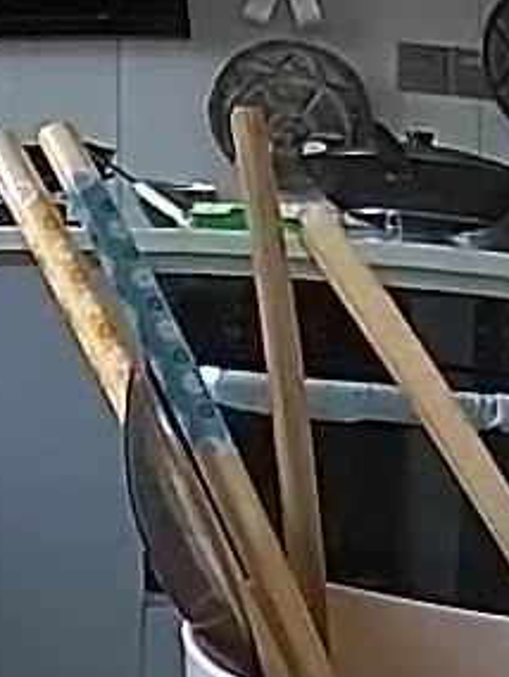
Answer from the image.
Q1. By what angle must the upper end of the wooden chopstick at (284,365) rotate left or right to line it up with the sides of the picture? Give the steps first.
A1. Ends: upper (248,103); lower (312,631)
Result: turn it 7° right

